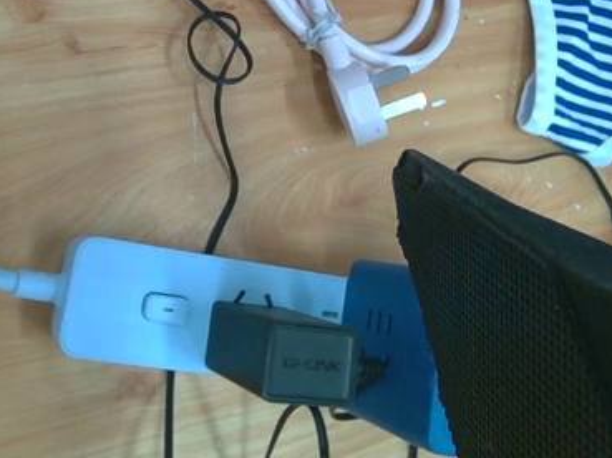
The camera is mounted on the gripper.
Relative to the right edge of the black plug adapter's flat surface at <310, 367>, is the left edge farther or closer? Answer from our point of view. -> closer
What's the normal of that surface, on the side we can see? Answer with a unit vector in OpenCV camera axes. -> (0.48, 0.03, -0.88)
